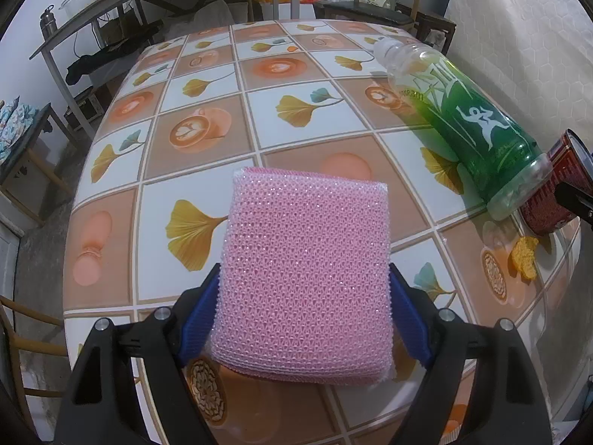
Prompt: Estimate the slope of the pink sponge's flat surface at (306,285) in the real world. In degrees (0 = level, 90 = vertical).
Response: 5 deg

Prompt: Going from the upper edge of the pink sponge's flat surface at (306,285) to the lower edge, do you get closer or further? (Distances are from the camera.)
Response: Closer

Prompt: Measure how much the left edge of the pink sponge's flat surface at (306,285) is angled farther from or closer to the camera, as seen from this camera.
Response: Closer to the camera by 6 deg

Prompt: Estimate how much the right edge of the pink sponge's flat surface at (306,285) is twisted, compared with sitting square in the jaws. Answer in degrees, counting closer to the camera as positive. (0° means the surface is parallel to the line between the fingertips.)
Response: -4

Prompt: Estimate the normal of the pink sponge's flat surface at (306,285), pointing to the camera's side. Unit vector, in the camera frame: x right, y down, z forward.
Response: (0.06, -0.41, -0.91)

